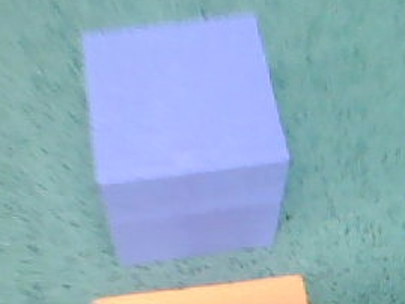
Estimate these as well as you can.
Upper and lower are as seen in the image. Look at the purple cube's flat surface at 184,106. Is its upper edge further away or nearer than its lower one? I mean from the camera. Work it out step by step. Normal (right, down, forward): (-0.02, -0.54, -0.84)
Result: Further away
